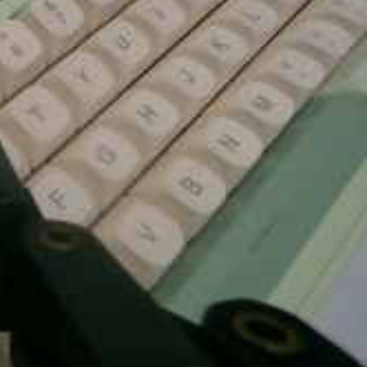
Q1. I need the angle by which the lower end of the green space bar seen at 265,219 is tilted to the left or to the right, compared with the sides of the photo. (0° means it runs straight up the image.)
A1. Left by 38°.

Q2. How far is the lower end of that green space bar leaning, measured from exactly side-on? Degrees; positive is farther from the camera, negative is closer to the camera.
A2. -45

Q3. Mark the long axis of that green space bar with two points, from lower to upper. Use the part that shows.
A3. 186,322 and 356,103

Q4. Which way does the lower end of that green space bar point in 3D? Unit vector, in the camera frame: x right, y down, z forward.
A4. [-0.47, 0.59, -0.65]

